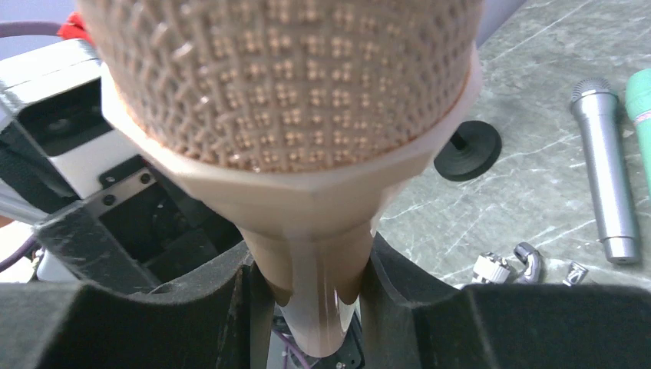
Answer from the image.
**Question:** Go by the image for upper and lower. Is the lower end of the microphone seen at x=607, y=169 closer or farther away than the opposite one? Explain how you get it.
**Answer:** Ends: lower x=626, y=264; upper x=588, y=78
Axis, upper to lower (right, down, forward): x=-0.17, y=0.90, z=-0.41
Result: Closer.

